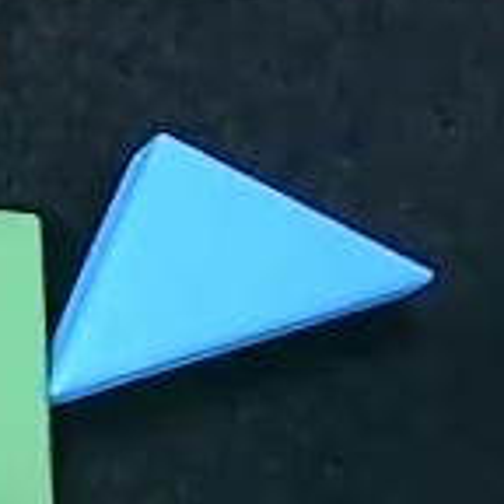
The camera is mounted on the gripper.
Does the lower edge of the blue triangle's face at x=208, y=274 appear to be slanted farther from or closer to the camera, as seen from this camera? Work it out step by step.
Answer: Normal (right, down, forward): x=0.45, y=-0.29, z=-0.84
Result: Closer
